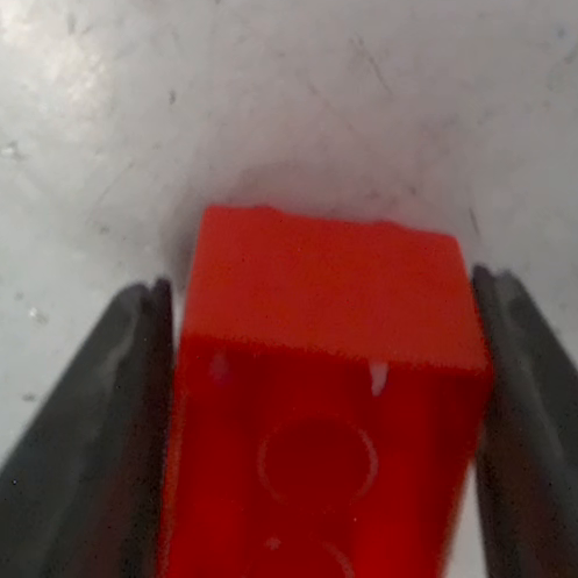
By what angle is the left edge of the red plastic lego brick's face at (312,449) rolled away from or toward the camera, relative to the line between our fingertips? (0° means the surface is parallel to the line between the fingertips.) Toward by 2°.
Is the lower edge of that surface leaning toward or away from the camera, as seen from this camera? Away.
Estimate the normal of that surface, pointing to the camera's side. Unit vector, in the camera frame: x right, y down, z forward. x=0.00, y=0.63, z=-0.78
